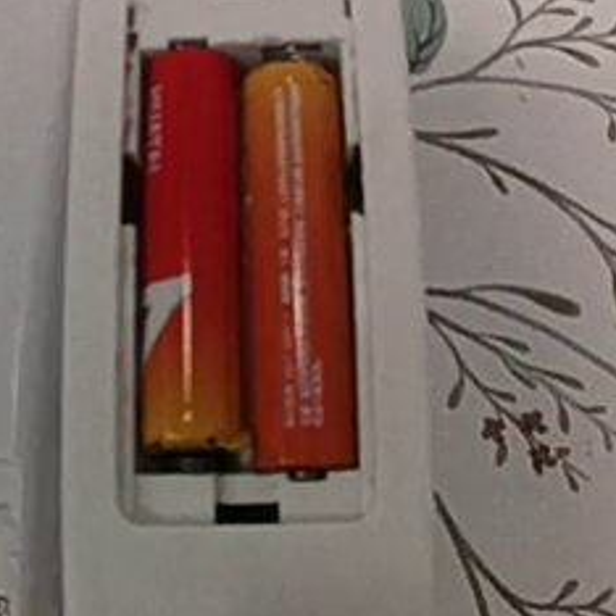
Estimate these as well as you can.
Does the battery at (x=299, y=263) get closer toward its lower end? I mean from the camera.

Yep.

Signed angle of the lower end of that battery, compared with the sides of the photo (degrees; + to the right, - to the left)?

2

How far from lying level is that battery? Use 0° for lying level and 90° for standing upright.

3°.

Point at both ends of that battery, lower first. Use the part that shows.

(x=305, y=478) and (x=291, y=48)

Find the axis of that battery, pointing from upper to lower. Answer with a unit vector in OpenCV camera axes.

(0.03, 0.96, -0.26)

